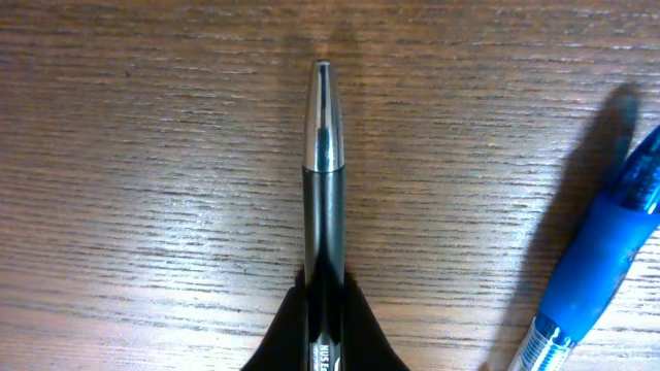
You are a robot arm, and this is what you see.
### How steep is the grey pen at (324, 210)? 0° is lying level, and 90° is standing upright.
7 degrees

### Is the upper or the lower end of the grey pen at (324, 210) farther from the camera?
lower

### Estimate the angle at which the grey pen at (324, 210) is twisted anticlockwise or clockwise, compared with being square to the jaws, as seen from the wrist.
anticlockwise by 1 degree

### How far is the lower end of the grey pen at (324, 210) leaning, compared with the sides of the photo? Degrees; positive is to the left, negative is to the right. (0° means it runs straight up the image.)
-1

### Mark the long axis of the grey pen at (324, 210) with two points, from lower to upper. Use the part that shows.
(325, 370) and (322, 60)

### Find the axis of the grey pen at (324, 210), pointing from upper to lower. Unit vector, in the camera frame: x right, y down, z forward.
(0.00, 0.93, 0.38)

